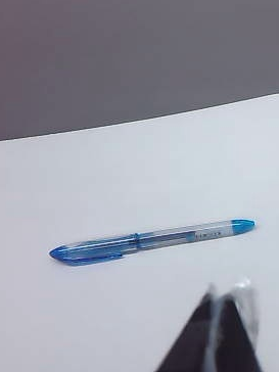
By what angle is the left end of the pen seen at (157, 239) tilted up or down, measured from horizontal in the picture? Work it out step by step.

Ends: left (49, 258); right (253, 222)
Result: Down by 10 degrees.

